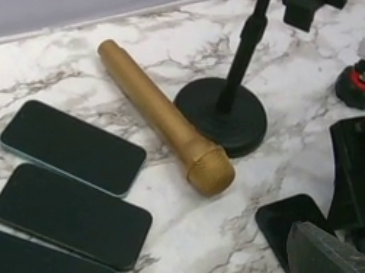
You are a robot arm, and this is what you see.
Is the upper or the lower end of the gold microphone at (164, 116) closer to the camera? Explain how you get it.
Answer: Ends: upper (101, 44); lower (227, 187)
Axis, lower to upper (right, down, forward): [-0.57, -0.64, 0.51]
Result: the lower end
